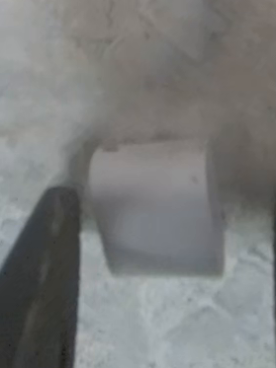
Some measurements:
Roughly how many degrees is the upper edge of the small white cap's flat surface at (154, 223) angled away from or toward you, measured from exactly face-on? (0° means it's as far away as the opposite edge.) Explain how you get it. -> Normal (right, down, forward): x=-0.17, y=0.68, z=-0.72
Result: toward by 46°
